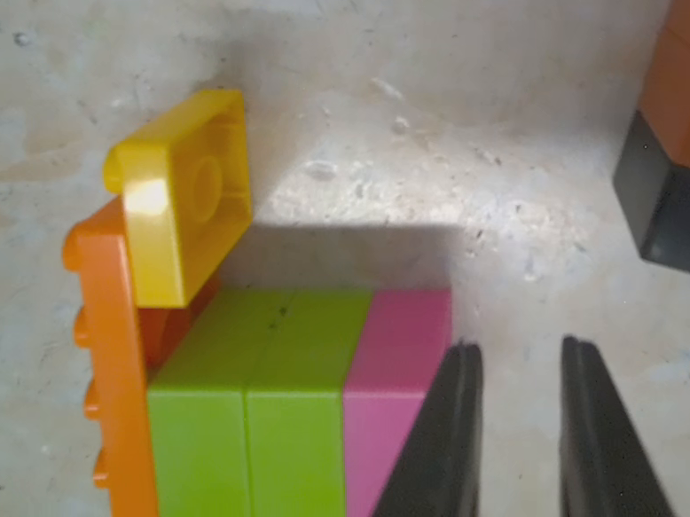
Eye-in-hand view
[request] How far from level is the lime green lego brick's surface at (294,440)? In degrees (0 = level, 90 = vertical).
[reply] 1 deg
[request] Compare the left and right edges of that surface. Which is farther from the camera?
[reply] the left edge
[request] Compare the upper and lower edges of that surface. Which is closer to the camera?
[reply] the upper edge
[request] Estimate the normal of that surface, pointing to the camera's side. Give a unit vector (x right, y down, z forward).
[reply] [-0.22, 0.53, -0.82]
